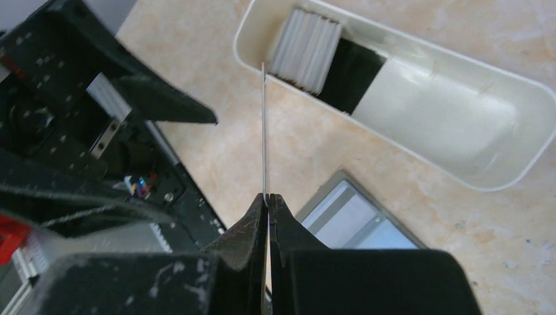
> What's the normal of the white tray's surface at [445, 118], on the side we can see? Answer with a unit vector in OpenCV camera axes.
(-0.43, 0.01, -0.90)
